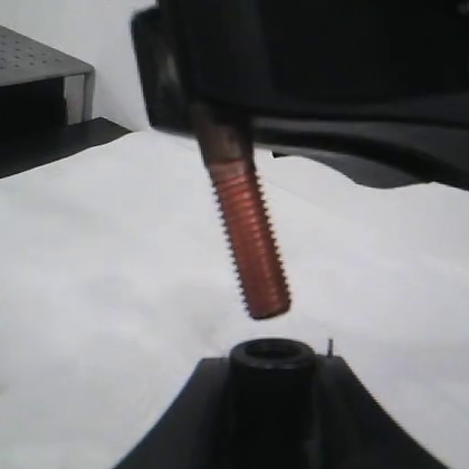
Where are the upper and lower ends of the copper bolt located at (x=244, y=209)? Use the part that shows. (x=214, y=97) and (x=272, y=316)
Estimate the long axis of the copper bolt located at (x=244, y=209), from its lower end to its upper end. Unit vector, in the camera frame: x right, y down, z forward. (-0.26, -0.96, -0.06)
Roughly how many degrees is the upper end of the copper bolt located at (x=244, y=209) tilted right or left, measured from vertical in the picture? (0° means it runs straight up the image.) 15 degrees left
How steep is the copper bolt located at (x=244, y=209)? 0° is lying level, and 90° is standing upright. 51 degrees
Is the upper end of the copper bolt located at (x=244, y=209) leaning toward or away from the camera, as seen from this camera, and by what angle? 1 degree toward
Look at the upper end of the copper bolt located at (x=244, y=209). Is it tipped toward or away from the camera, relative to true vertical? away
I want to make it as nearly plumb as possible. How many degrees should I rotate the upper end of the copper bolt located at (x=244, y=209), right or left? turn it 32 degrees right
